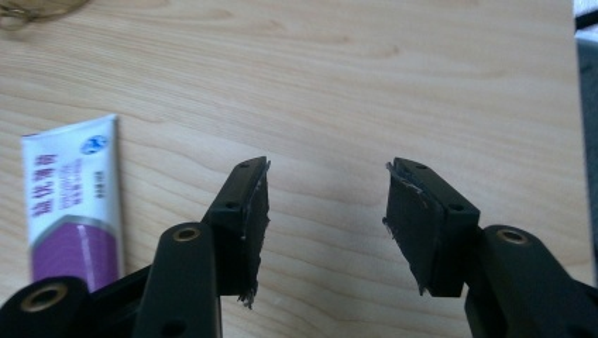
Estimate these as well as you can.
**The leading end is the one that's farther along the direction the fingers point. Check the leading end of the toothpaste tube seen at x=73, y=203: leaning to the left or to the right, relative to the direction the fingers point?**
Left

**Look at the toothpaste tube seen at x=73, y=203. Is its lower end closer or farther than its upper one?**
Closer

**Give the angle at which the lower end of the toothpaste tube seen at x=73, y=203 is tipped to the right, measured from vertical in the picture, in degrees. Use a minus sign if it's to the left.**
7

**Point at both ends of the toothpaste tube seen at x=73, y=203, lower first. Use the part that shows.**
x=83, y=293 and x=62, y=115

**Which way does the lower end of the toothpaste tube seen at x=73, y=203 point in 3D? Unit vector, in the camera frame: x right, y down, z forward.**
[0.46, 0.73, -0.50]

